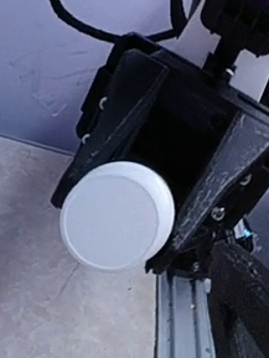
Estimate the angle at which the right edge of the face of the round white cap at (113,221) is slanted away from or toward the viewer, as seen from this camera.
toward by 7°
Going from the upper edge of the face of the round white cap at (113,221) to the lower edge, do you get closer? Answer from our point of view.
no
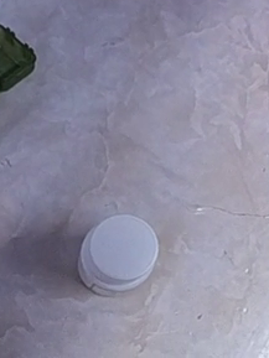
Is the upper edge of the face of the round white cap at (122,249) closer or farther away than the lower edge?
farther away
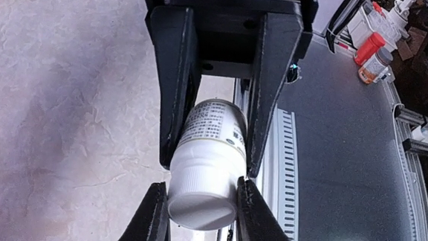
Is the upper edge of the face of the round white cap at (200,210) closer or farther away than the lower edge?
closer
